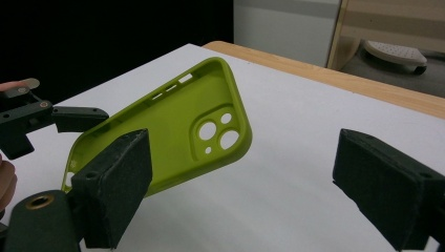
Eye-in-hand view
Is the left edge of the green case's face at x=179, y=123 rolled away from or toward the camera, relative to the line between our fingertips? Away
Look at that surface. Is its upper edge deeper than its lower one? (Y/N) Y
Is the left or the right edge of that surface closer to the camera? Right
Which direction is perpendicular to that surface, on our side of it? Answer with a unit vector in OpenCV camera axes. x=-0.47, y=-0.42, z=-0.78
